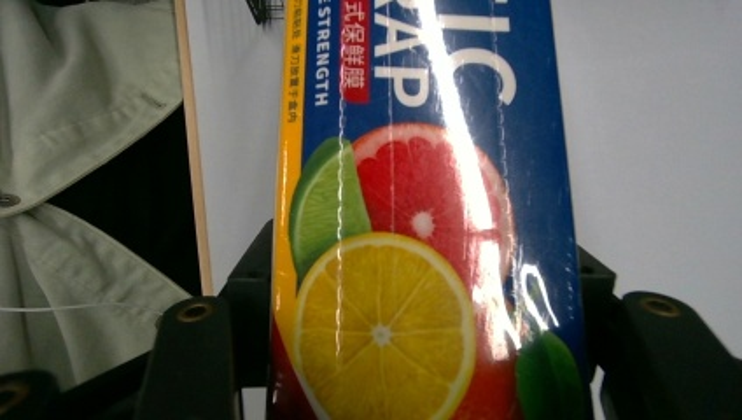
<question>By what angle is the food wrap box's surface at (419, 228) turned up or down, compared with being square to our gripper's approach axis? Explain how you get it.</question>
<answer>Normal (right, down, forward): (-0.02, -0.21, -0.98)
Fingers: (-0.01, -0.31, 0.95)
Result: 30° up</answer>
